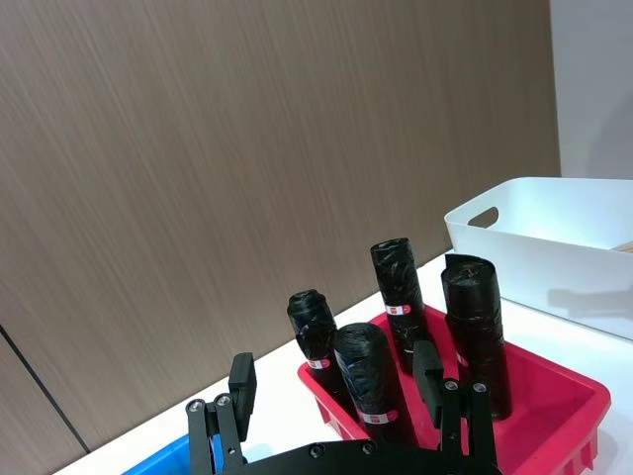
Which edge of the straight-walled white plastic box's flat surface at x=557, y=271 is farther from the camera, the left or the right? the left edge
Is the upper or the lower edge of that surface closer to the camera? the upper edge
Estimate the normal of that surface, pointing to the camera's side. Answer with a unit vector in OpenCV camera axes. (-0.81, 0.48, -0.35)
